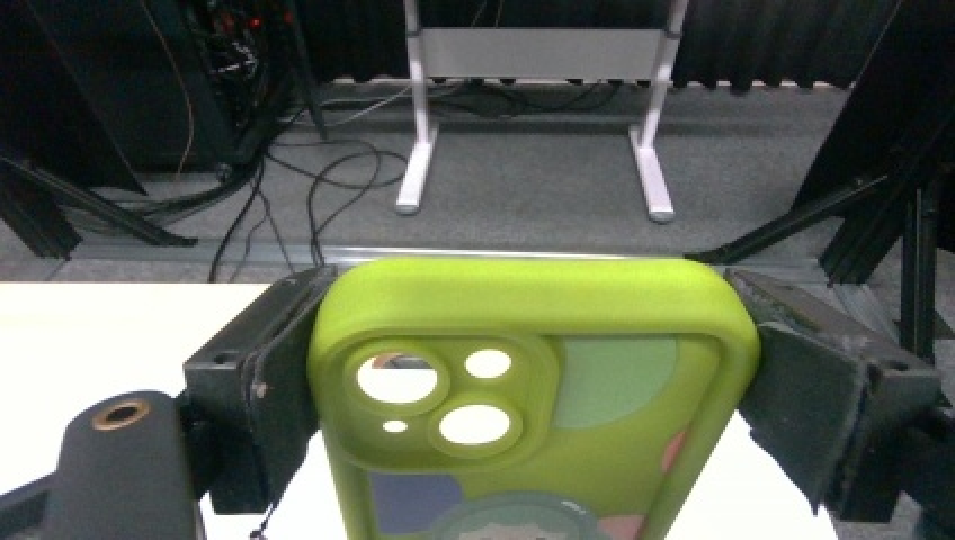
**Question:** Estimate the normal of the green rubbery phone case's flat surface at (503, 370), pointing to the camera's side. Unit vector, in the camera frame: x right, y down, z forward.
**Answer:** x=0.06, y=0.51, z=-0.86

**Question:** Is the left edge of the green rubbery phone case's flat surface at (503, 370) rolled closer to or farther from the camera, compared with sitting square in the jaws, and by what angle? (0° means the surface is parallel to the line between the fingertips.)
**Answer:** 3 deg closer

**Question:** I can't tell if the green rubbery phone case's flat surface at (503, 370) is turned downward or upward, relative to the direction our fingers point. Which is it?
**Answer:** down

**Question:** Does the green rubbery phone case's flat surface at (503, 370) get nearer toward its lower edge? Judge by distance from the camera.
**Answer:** no

